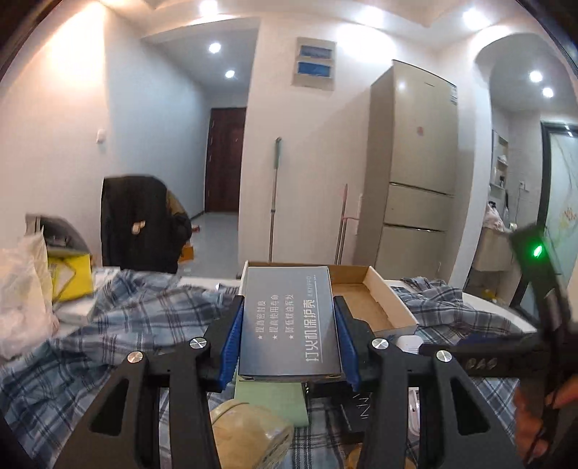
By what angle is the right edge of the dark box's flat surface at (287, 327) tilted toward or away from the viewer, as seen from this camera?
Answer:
2 degrees toward the viewer.
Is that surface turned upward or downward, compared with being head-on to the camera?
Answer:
Upward.
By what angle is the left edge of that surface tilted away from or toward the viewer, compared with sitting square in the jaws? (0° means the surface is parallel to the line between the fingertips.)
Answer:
2 degrees away from the viewer.
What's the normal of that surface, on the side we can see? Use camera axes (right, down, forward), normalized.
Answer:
[-0.02, -0.76, -0.65]
